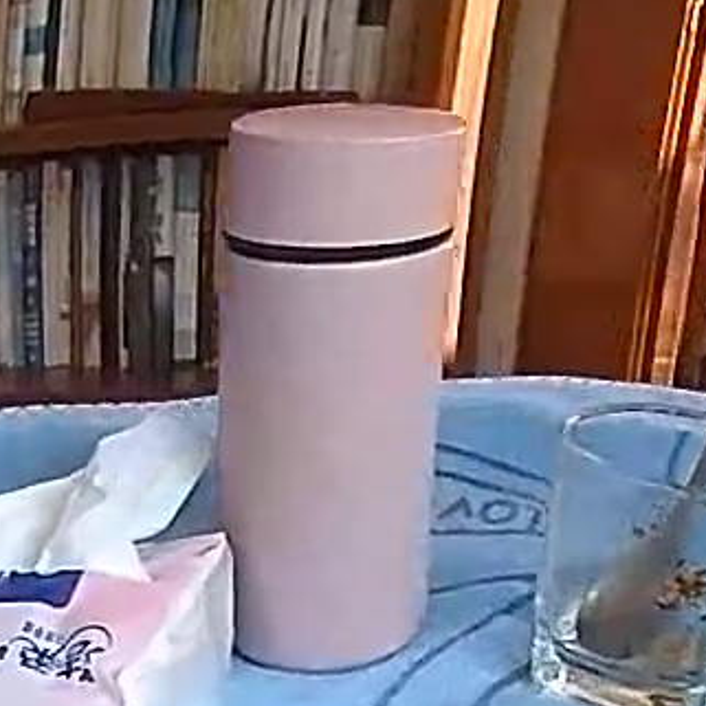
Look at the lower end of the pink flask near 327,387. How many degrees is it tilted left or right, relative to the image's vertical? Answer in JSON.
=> {"direction": "left", "degrees": 5}
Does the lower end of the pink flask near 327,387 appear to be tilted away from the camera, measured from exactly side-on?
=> Yes.
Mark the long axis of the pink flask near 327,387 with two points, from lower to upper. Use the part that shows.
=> 314,673 and 361,104
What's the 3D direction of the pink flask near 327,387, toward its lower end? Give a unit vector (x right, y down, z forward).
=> (-0.05, 0.95, 0.32)
